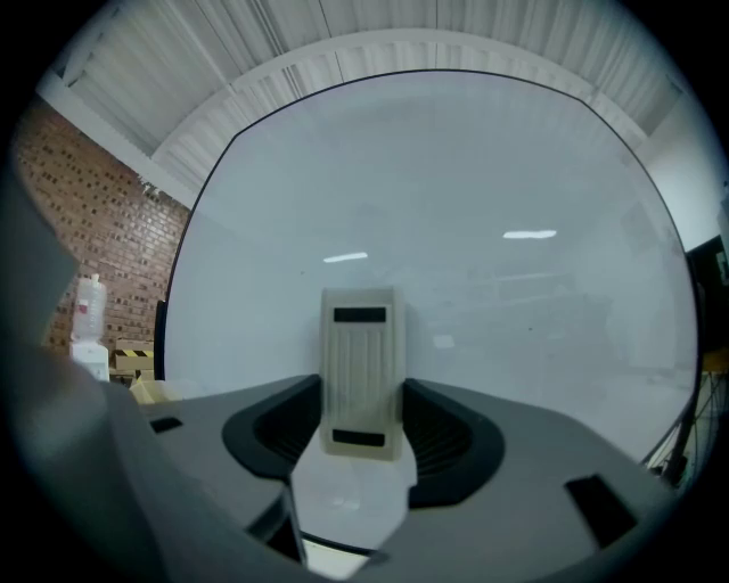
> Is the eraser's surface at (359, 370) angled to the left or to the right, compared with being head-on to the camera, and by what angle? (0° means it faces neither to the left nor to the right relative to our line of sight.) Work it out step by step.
Normal (right, down, forward): [-0.10, -0.17, -0.98]
Result: 8° left.
